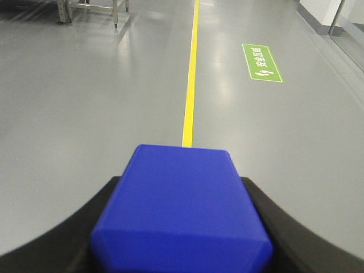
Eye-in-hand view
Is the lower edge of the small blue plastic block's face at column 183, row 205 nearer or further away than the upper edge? nearer
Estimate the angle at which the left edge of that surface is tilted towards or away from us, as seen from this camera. towards us by 8°
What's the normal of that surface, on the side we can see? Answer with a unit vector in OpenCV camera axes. (0.08, -0.92, -0.38)
